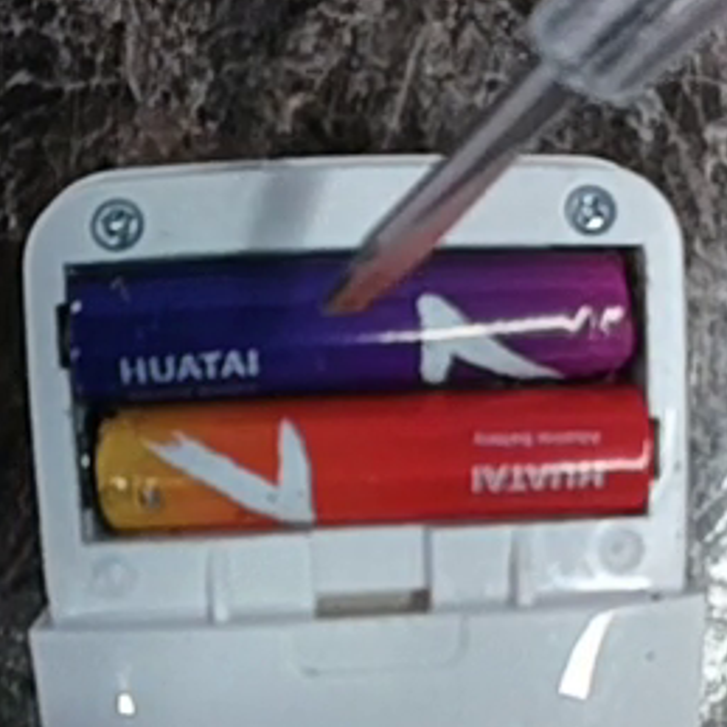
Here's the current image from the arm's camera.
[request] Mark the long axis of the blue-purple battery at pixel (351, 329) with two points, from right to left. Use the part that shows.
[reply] (635, 326) and (67, 341)
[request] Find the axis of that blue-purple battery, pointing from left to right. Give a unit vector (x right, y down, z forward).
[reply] (1.00, -0.03, 0.05)
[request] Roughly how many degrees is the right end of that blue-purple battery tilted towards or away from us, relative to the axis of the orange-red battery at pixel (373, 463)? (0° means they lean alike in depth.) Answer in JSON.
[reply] {"direction": "away", "degrees": 1}
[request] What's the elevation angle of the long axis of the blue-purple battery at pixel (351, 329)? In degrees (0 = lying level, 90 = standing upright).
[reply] 4°
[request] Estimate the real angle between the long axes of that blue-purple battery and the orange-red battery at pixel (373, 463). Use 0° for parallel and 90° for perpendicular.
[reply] 2°
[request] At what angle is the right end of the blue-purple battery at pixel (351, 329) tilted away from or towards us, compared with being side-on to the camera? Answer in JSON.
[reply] {"direction": "away", "degrees": 2}
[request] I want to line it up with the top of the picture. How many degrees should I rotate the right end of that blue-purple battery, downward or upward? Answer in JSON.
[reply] {"turn": "down", "degrees": 2}
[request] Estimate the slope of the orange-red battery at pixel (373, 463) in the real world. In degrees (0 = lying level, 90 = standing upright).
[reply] 3°
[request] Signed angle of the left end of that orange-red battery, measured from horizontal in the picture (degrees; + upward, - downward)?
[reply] -3
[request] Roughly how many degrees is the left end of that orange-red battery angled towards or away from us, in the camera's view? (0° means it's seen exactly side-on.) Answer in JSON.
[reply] {"direction": "towards", "degrees": 2}
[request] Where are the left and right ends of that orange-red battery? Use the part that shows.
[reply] (94, 481) and (653, 447)
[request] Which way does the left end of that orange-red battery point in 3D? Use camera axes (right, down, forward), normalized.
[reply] (-1.00, 0.06, -0.03)
